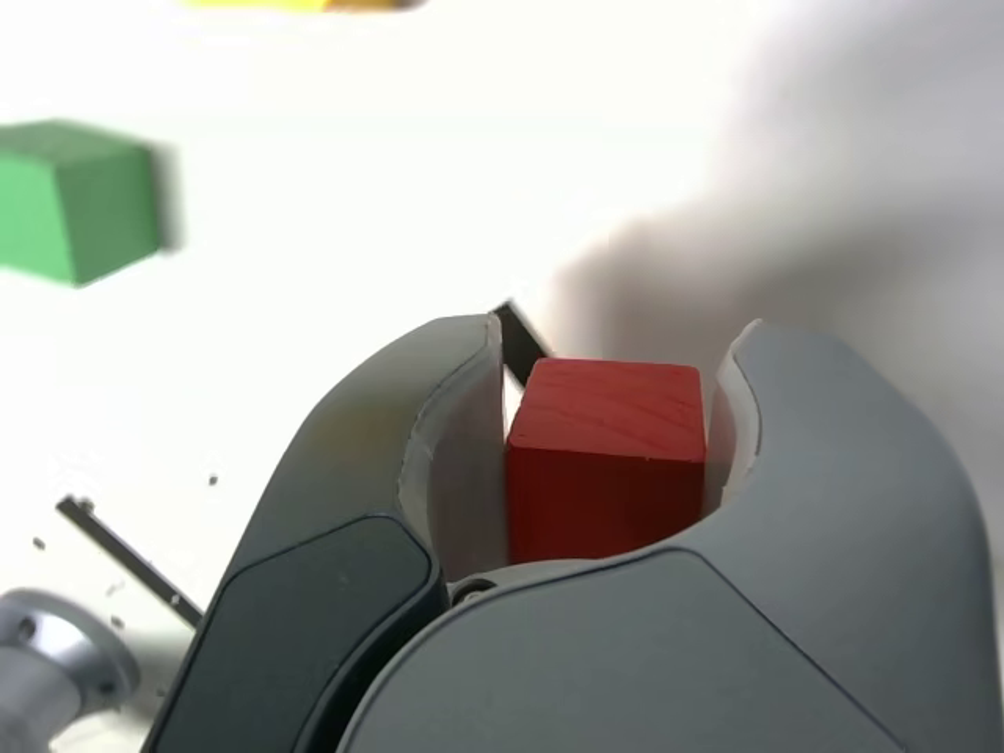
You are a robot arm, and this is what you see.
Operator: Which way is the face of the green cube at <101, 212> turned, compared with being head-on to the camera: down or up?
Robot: Down.
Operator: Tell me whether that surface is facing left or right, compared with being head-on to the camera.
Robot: Right.
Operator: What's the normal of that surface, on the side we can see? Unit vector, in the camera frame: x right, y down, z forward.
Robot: x=0.96, y=0.26, z=-0.10
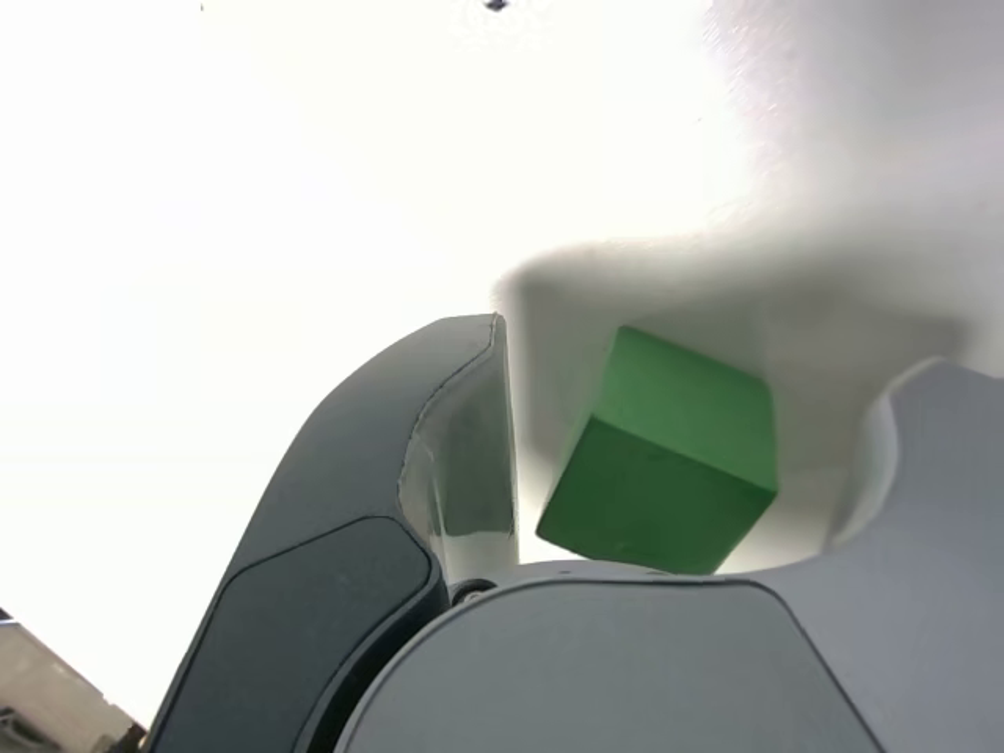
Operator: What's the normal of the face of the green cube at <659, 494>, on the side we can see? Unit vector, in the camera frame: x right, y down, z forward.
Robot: x=-0.29, y=0.51, z=-0.81
